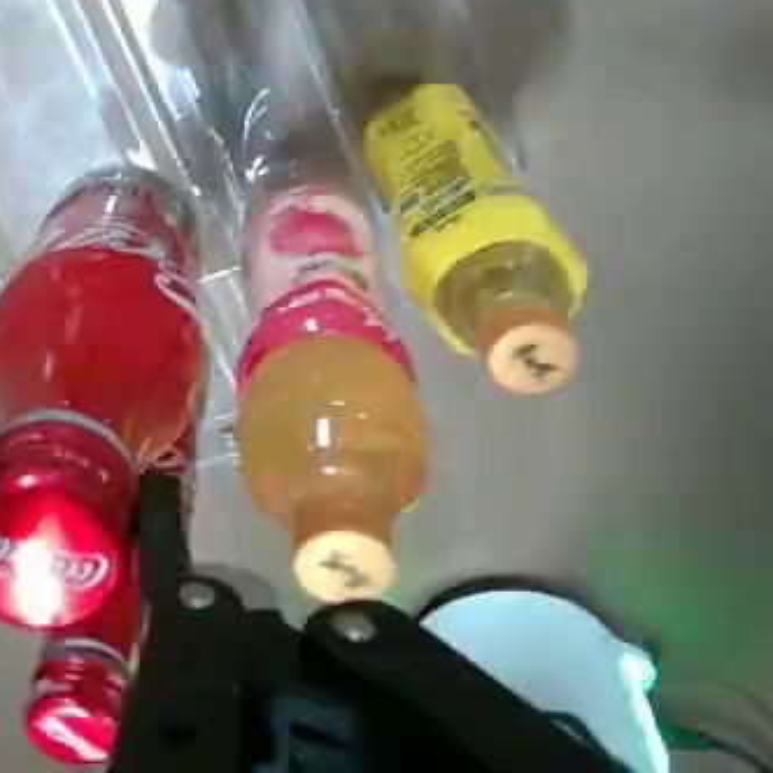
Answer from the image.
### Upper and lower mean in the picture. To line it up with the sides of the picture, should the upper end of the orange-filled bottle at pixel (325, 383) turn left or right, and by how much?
turn it 6 deg right

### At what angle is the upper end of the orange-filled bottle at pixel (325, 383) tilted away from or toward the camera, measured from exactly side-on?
51 deg away

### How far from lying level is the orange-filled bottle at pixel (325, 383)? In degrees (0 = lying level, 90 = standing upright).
83 deg

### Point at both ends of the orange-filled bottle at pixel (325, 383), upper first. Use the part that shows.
(306, 181) and (346, 601)

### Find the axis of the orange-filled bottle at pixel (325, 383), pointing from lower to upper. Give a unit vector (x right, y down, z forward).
(-0.10, -0.67, 0.73)

